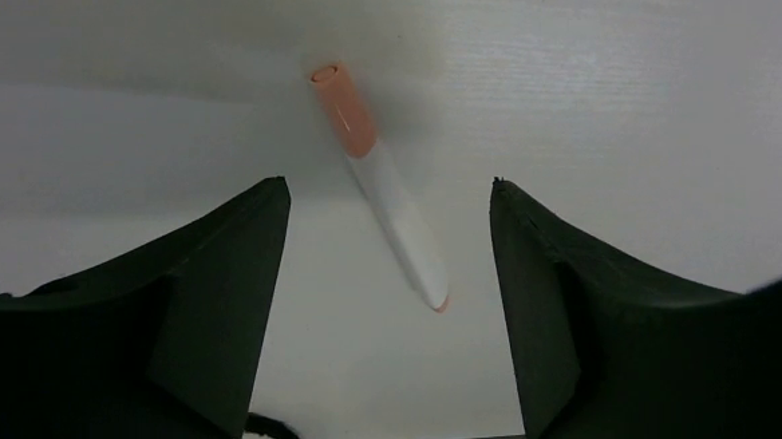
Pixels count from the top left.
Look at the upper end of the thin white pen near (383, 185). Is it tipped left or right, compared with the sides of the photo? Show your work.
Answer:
Ends: upper (322, 66); lower (446, 309)
Result: Left
